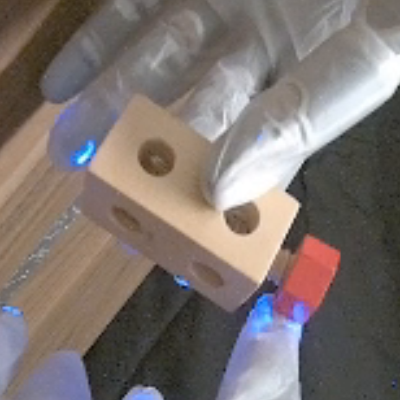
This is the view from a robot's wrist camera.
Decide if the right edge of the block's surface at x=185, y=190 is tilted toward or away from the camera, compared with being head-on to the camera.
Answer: away from the camera
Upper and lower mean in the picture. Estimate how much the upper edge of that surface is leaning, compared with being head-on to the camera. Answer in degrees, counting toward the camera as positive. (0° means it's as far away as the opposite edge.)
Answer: -27
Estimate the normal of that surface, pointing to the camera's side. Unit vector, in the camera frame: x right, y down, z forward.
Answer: (0.17, -0.43, -0.89)
